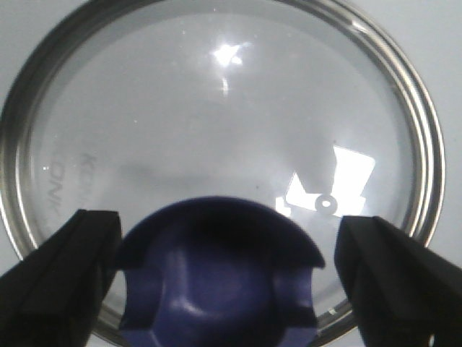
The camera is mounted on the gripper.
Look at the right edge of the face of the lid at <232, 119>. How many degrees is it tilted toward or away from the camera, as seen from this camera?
1° away.
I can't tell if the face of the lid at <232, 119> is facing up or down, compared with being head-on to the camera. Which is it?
Down.
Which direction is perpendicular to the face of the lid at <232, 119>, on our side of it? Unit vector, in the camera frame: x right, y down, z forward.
(0.01, 0.40, -0.92)
